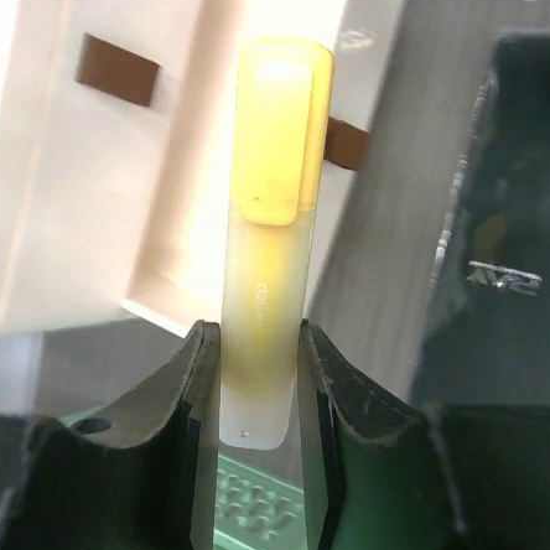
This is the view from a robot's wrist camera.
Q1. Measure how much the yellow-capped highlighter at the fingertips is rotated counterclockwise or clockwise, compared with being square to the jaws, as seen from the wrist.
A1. CW by 6°

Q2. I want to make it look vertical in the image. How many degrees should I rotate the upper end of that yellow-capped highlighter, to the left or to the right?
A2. Turn it left by 5°

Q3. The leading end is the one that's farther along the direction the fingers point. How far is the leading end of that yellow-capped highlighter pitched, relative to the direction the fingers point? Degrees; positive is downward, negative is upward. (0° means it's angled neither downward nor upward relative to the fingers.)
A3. -60

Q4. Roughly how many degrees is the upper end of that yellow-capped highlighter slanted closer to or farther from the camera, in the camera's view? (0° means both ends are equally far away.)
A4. Closer by 21°

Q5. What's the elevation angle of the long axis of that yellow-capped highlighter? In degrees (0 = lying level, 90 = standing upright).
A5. 15°

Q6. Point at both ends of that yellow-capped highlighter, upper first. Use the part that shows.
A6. [289, 37] and [250, 448]

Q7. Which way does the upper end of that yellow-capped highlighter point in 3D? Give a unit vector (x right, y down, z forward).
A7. x=0.09, y=-0.93, z=-0.35

